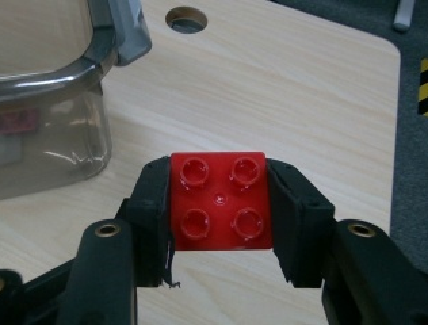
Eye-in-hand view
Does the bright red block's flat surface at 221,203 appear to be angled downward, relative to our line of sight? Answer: no
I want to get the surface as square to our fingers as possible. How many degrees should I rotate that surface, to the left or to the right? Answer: turn it 1 deg left
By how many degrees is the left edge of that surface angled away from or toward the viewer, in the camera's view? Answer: 7 deg toward
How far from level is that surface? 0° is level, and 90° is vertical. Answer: 8 deg
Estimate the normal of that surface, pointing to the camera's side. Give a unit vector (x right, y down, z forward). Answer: [0.09, -0.35, -0.93]
